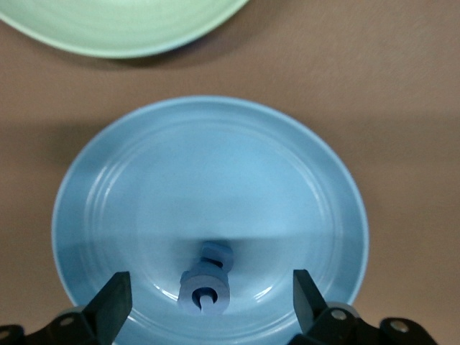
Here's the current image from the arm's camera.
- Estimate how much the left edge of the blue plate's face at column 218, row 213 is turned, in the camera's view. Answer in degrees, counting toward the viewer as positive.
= -4
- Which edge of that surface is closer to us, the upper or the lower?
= the upper edge
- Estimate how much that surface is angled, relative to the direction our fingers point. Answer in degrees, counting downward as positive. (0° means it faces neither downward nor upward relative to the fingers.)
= 9
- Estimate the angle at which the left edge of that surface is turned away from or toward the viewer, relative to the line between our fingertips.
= away from the viewer by 2°
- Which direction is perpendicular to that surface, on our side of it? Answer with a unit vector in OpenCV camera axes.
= (-0.02, 0.27, -0.96)
